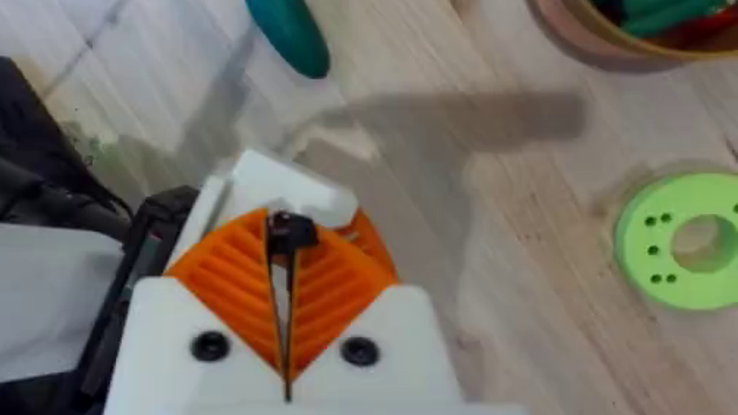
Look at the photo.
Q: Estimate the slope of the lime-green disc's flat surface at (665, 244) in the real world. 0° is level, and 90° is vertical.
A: 1°
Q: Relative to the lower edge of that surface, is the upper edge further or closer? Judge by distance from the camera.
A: closer
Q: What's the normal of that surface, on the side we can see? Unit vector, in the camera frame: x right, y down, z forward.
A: (-0.04, 0.16, -0.99)
